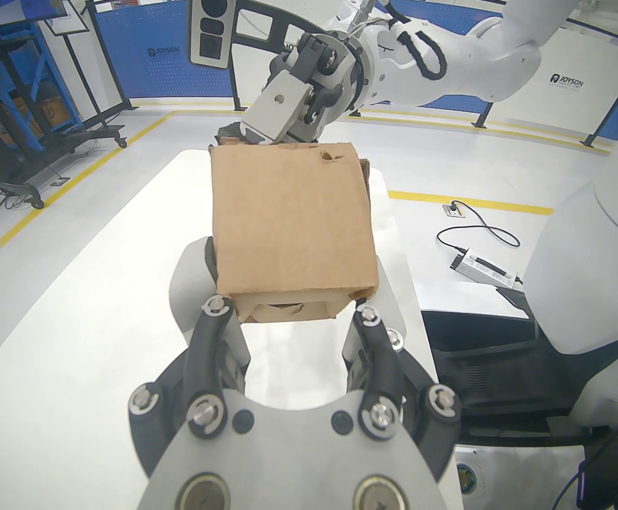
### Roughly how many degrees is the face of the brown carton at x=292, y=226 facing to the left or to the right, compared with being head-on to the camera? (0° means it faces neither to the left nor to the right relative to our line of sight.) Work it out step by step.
Normal (right, down, forward): (0.10, -0.28, -0.96)
Result: 2 degrees to the right

